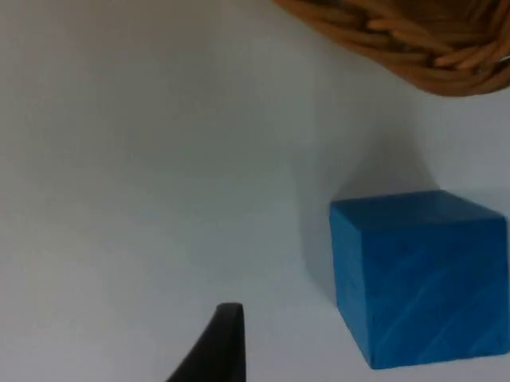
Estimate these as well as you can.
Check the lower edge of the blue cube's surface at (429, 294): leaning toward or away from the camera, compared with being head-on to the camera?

Away

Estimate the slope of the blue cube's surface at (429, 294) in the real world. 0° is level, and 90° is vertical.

1°

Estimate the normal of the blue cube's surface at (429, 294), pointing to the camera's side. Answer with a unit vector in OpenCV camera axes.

x=0.00, y=0.17, z=-0.99

